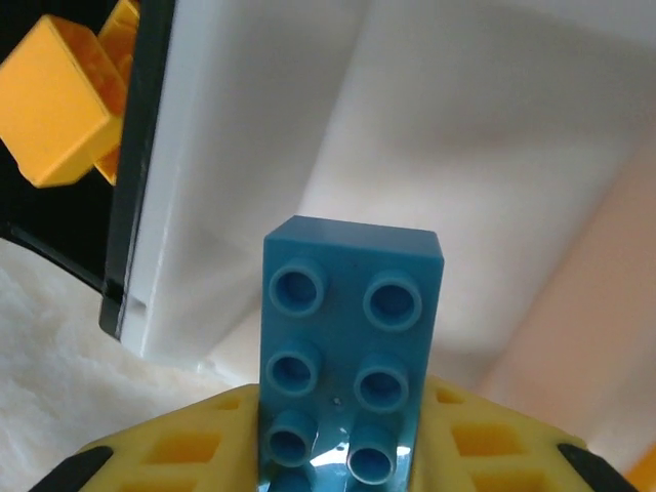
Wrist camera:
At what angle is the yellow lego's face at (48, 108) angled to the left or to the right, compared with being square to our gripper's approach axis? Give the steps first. Normal (right, down, forward): x=-0.31, y=0.25, z=-0.92
Fingers: x=0.00, y=-0.42, z=0.91
Result: 19° left
